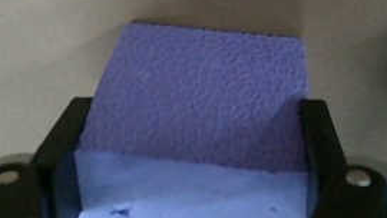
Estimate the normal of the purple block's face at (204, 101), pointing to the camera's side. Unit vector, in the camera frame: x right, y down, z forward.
[0.04, -0.75, -0.67]

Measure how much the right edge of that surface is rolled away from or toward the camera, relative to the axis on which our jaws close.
Away by 5 deg

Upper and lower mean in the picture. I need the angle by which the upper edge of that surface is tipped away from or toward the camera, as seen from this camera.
Away by 49 deg

